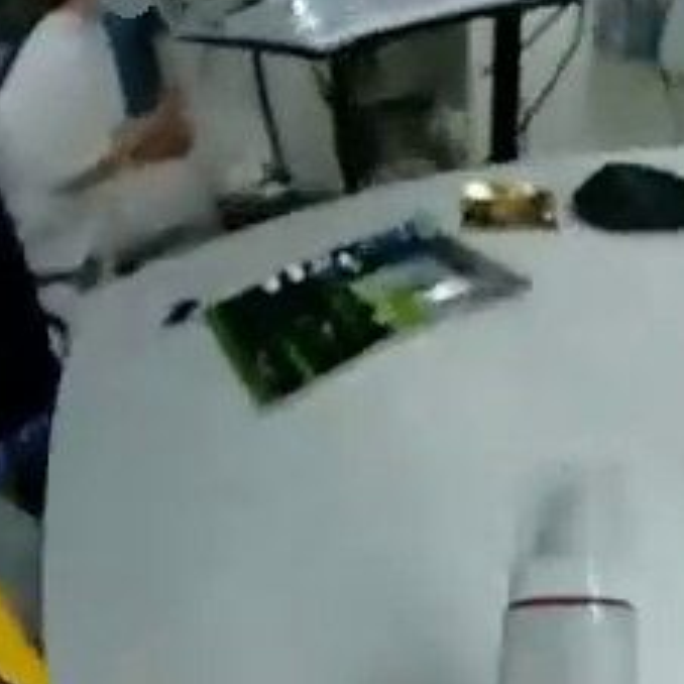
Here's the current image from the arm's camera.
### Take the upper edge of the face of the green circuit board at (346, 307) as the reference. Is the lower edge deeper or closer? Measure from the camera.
Closer.

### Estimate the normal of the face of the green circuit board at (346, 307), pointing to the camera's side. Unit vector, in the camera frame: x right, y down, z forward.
(-0.19, -0.78, -0.60)

